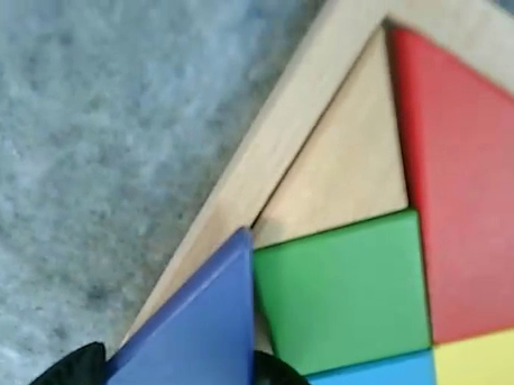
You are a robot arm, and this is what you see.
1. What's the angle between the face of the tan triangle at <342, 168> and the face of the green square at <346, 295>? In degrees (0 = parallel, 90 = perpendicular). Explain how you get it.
Normal (right, down, forward): [0.10, 0.29, -0.95]
Other normal: [0.14, 0.29, -0.95]
Result: 2 degrees
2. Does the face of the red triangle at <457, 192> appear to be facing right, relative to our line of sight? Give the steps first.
Normal (right, down, forward): [0.16, 0.30, -0.94]
Result: yes
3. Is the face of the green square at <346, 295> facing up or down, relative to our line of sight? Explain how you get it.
Normal (right, down, forward): [0.14, 0.29, -0.95]
Result: down
